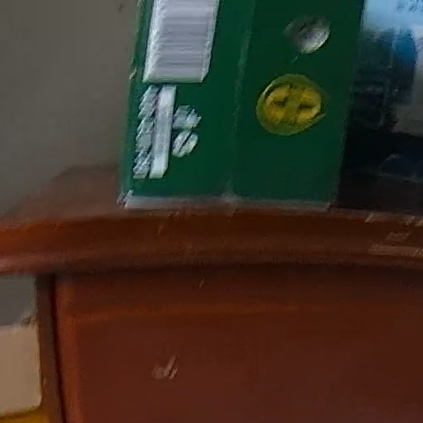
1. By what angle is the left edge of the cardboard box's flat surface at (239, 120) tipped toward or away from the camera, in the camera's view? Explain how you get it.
Normal (right, down, forward): [0.02, 0.14, -0.99]
Result: 3 degrees toward the camera.
